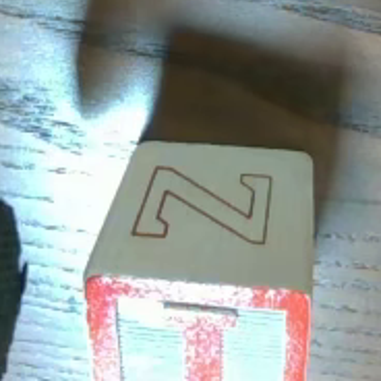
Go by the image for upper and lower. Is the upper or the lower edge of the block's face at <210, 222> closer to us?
Lower.
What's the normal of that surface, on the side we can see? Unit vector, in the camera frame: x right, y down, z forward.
(0.00, -0.76, -0.65)
